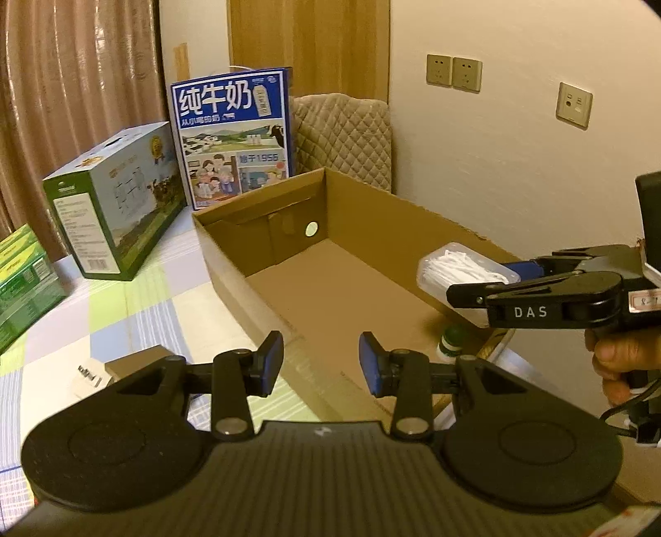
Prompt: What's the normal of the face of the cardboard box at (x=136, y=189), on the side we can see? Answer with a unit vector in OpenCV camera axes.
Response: x=1.00, y=0.00, z=0.00

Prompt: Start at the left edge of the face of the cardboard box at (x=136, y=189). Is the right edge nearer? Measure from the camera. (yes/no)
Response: no

